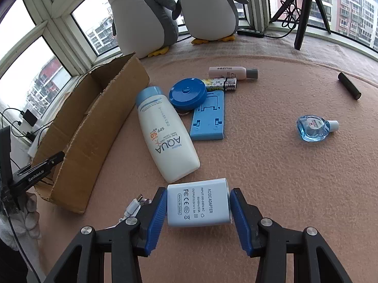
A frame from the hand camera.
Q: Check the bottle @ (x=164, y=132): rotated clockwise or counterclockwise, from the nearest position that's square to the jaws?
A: Counterclockwise
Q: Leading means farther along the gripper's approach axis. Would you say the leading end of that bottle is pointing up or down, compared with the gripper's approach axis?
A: Up
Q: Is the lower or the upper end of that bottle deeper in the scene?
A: Upper
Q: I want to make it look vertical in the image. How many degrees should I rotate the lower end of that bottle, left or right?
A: Turn it 23 degrees left
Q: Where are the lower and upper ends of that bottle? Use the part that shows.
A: (x=184, y=177) and (x=146, y=87)
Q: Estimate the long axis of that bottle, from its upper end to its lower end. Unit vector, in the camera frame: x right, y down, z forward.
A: (0.39, 0.75, -0.53)
